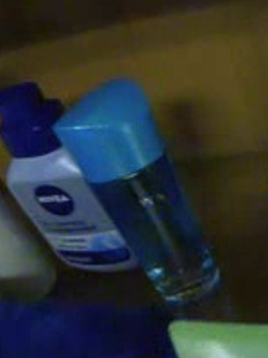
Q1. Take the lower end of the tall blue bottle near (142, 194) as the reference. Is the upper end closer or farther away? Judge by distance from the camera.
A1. closer

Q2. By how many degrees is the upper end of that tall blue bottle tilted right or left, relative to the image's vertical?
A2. 27° left

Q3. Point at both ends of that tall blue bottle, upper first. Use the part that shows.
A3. (90, 87) and (199, 300)

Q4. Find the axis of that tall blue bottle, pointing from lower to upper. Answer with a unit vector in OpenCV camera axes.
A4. (-0.34, -0.74, -0.58)

